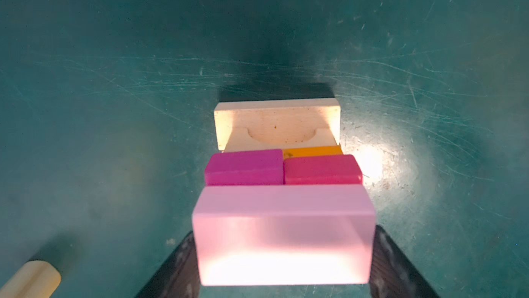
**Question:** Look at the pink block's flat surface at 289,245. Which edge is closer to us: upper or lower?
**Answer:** Upper.

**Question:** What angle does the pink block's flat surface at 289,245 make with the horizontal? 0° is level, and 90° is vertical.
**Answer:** 2 degrees.

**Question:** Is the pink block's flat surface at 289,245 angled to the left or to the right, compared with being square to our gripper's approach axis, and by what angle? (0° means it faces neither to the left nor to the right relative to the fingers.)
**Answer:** 1 degree left.

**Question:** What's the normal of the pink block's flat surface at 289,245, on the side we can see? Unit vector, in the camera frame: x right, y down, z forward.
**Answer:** x=-0.07, y=0.45, z=-0.89

